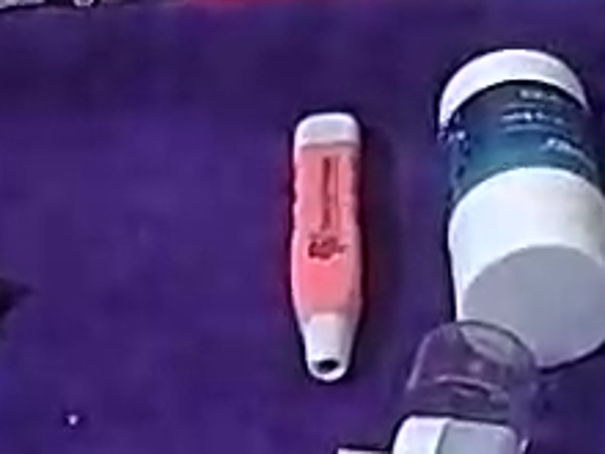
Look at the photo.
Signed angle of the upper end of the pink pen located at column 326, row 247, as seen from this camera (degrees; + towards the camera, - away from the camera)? -49
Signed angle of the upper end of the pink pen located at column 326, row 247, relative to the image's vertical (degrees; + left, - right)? 1
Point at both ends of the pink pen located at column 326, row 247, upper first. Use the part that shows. column 325, row 113 and column 329, row 380
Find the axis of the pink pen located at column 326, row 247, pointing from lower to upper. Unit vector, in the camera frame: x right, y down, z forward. [-0.01, -0.65, 0.76]
